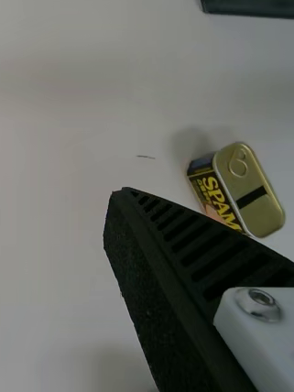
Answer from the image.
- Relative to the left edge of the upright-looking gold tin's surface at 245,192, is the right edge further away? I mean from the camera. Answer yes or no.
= yes
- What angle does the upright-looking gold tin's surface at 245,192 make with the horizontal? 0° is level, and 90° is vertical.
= 3°
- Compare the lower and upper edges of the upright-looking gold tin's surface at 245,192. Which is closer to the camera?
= lower
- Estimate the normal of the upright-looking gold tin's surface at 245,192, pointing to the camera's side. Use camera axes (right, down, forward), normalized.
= (0.49, -0.09, -0.87)
